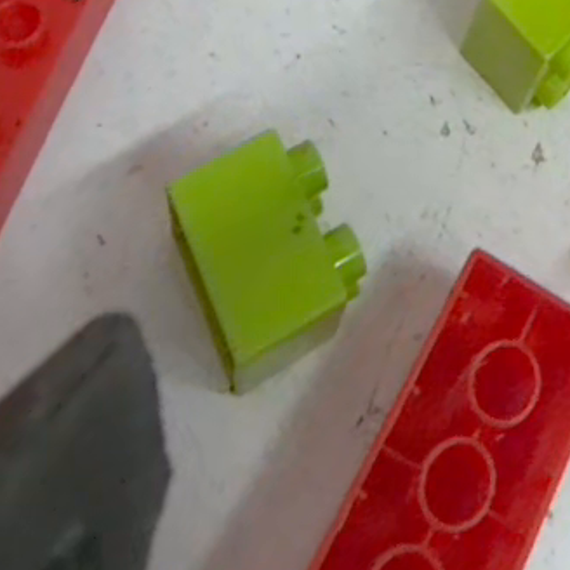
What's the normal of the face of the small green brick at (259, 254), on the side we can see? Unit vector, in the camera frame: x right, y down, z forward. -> [0.01, -0.19, -0.98]
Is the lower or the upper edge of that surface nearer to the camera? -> Lower
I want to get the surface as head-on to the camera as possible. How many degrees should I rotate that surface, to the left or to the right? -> 0°
